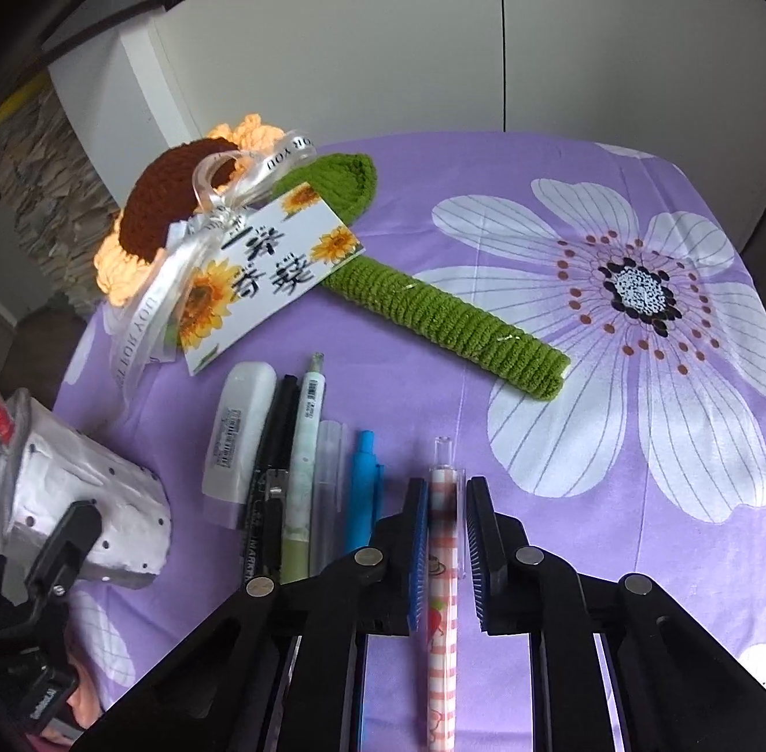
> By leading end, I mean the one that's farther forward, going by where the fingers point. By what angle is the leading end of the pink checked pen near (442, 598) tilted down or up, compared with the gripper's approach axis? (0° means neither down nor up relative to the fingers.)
56 degrees up.
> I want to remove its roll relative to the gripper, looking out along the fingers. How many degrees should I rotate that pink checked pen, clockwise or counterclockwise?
0 degrees.
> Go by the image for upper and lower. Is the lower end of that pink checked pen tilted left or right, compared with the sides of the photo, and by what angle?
0 degrees.
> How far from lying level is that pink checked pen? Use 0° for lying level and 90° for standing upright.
6 degrees.
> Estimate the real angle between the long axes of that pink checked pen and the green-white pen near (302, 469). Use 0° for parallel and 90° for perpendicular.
6 degrees.
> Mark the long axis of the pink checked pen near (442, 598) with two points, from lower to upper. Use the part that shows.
(441, 751) and (442, 438)
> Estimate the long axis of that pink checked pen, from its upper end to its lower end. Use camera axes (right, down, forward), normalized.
x=-0.07, y=0.92, z=-0.38
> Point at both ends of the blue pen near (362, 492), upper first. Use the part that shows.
(367, 430) and (359, 554)
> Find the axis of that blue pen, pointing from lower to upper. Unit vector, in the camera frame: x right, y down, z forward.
x=0.09, y=-0.86, z=0.51
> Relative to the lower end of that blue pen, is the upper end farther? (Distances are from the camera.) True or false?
True.
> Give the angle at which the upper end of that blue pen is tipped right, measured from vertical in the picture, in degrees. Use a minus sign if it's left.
4
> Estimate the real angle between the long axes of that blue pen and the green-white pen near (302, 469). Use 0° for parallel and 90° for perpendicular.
2 degrees.
